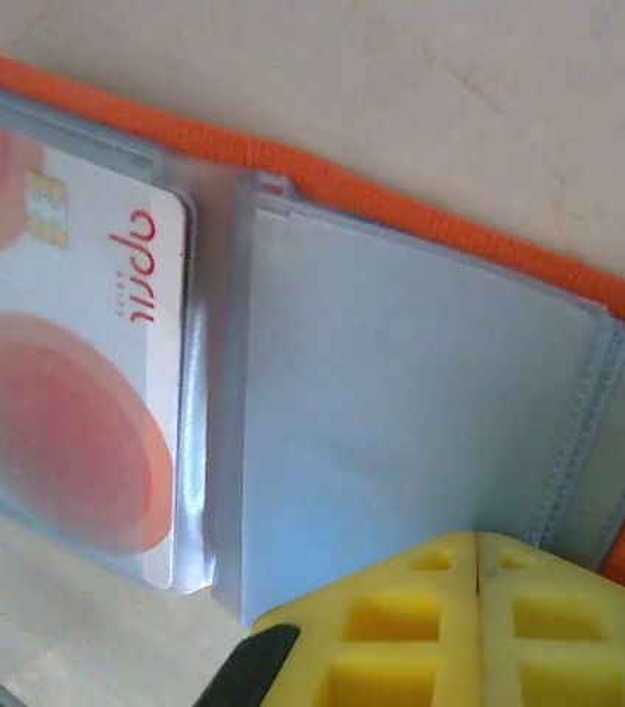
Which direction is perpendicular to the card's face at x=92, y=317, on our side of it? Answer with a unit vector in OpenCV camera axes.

(-0.59, 0.34, -0.74)

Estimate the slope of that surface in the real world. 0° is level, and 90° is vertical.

5°

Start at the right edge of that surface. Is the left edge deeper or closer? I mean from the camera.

deeper

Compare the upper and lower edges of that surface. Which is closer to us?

upper

